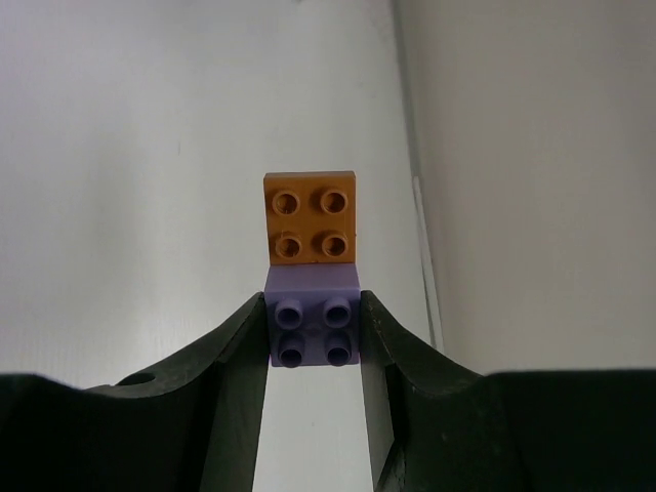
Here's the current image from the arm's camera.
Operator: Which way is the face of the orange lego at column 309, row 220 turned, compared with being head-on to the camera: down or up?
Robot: down
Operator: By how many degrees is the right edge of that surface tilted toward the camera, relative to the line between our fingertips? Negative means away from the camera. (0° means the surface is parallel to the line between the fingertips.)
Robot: -1
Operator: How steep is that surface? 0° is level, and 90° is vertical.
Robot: 39°
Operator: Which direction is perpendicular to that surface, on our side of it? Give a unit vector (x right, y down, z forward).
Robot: [0.01, 0.27, -0.96]
